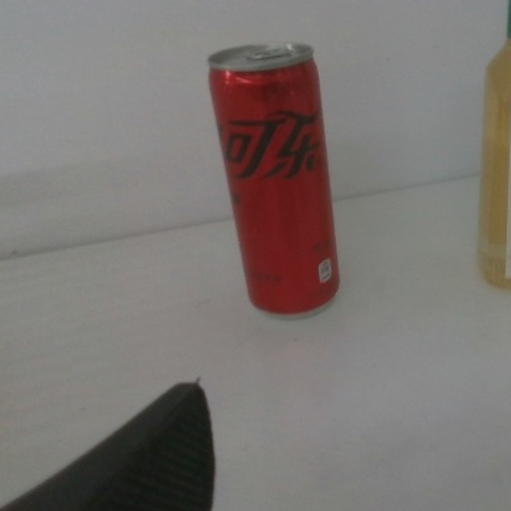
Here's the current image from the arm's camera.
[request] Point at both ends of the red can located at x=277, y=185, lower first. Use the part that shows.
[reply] x=294, y=316 and x=258, y=44
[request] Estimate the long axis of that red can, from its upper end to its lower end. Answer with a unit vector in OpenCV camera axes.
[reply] (0.13, 0.81, 0.57)
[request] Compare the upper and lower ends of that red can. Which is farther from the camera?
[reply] lower
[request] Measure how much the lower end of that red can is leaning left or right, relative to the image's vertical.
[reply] 7° right
